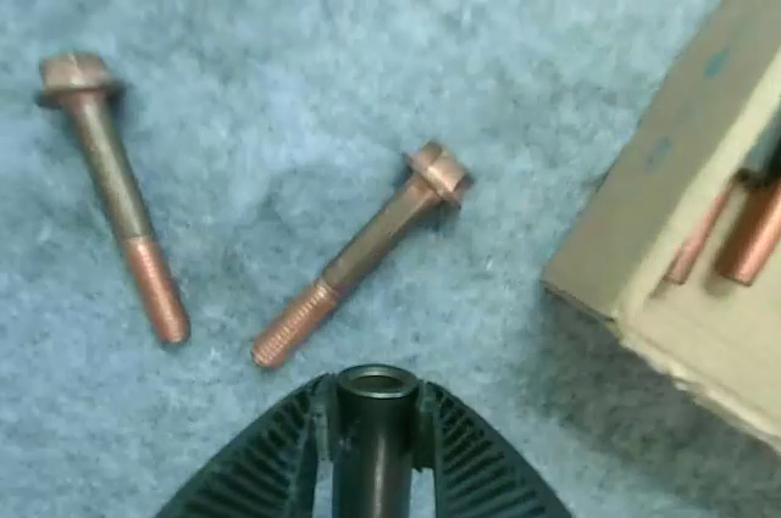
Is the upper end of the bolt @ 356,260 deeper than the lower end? No.
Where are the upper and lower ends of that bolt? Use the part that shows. 453,157 and 258,364
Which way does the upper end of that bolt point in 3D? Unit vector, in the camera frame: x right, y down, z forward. x=0.68, y=-0.72, z=-0.14
